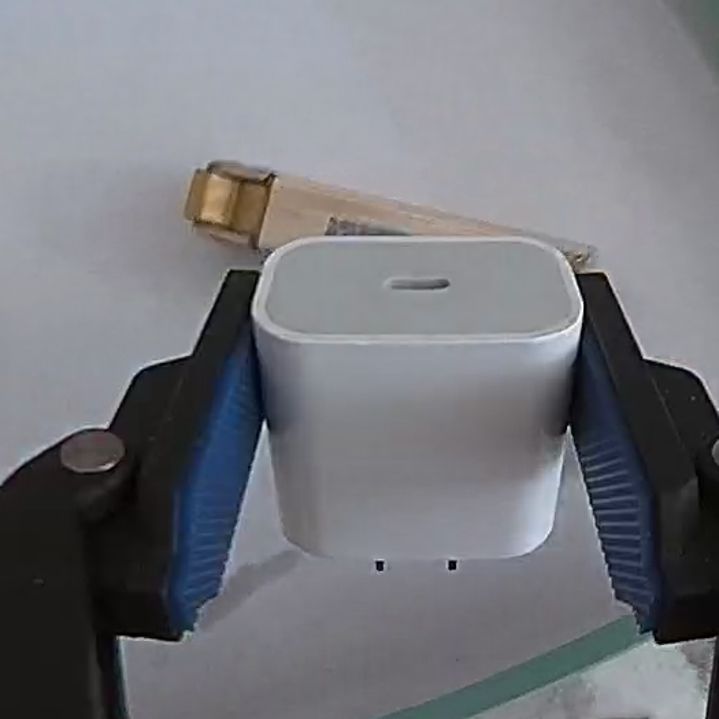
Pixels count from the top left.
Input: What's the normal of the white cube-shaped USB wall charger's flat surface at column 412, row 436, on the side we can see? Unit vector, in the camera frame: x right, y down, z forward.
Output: x=-0.09, y=0.49, z=-0.86
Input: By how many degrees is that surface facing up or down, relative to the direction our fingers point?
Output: 5° up.
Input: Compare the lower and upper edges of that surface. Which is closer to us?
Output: The upper edge.
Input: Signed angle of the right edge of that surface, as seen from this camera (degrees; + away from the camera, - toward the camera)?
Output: -2
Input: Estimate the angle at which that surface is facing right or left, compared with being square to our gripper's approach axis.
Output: 2° left.
